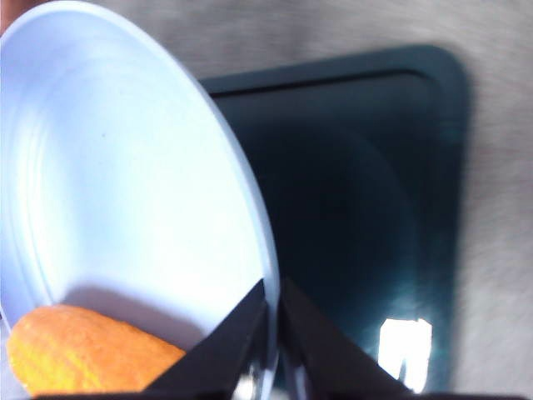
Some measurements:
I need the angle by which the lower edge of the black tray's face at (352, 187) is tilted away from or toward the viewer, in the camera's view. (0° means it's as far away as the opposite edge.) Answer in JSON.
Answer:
{"direction": "toward", "degrees": 5}
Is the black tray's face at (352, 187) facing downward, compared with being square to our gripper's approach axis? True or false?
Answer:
false
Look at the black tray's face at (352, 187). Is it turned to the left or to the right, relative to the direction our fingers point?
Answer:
left
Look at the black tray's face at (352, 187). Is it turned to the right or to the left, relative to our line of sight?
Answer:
left
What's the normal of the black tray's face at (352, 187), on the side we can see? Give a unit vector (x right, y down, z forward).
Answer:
[-0.54, -0.05, -0.84]
